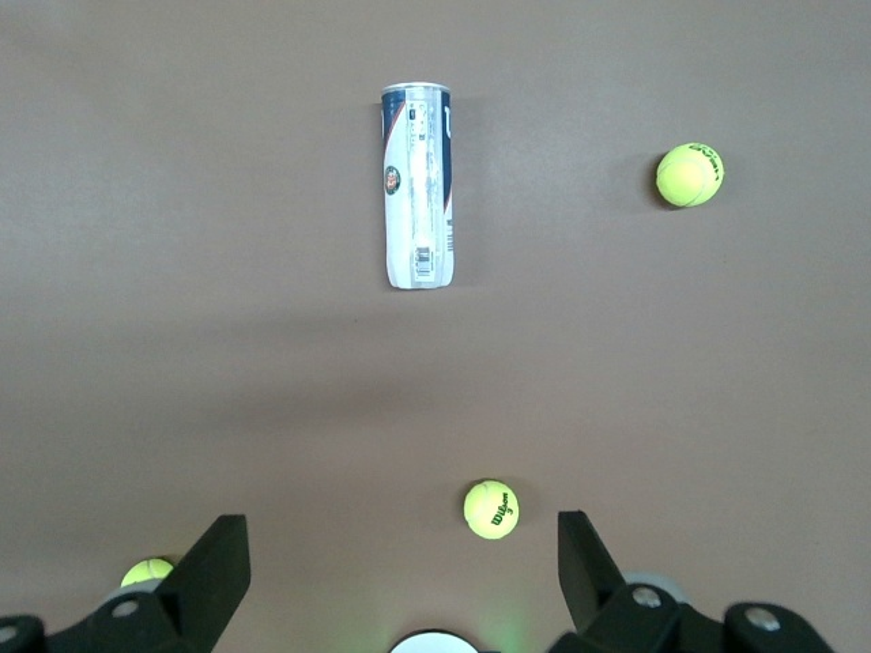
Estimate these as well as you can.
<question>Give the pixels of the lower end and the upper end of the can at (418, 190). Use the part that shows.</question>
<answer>(417, 288) and (419, 83)</answer>
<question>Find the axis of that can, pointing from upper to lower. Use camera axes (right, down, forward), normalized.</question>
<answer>x=-0.01, y=0.98, z=0.20</answer>
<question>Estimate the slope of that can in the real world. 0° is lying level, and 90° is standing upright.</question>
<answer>1°.</answer>
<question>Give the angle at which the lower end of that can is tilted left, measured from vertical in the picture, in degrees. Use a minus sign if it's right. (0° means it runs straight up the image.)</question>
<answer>0</answer>
